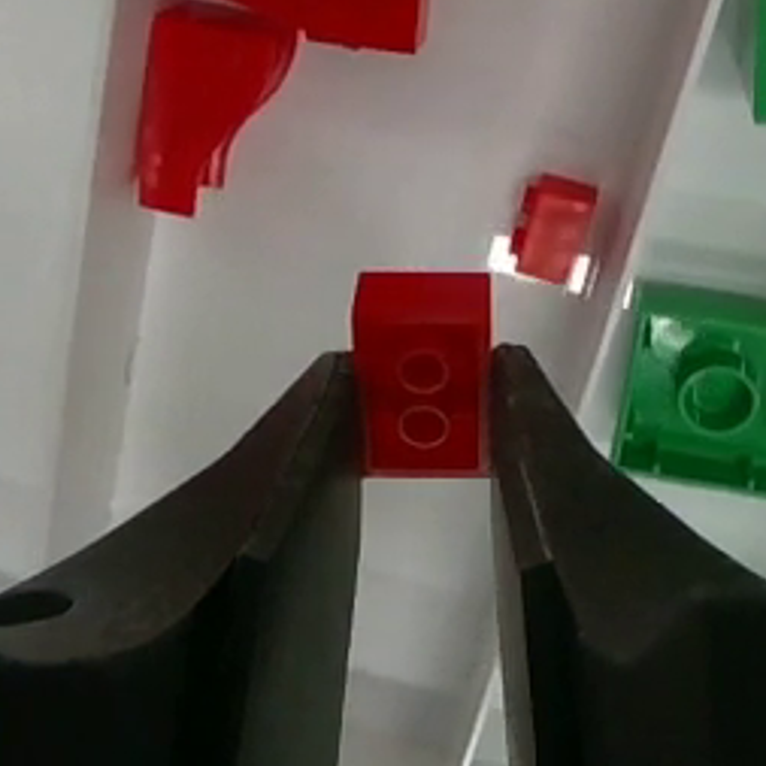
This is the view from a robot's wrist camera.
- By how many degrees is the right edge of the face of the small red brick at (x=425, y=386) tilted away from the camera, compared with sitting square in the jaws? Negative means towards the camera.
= 0
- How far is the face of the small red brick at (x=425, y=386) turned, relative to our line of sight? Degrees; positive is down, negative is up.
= 23
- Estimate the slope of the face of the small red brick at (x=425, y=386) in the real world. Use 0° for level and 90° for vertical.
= 9°
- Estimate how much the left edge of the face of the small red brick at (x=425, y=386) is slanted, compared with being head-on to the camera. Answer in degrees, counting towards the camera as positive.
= -3
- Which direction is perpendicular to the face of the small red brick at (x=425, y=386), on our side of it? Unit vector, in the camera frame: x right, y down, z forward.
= [-0.07, 0.39, -0.92]
